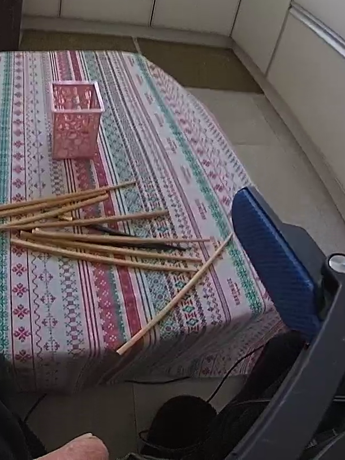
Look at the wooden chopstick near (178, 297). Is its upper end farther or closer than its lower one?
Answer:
Farther.
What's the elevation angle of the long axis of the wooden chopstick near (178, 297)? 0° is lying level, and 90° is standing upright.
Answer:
1 degree.
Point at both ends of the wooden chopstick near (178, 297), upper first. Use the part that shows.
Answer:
(232, 234) and (118, 354)
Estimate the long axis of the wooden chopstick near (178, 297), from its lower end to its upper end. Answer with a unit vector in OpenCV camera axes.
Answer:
[0.57, -0.55, 0.61]
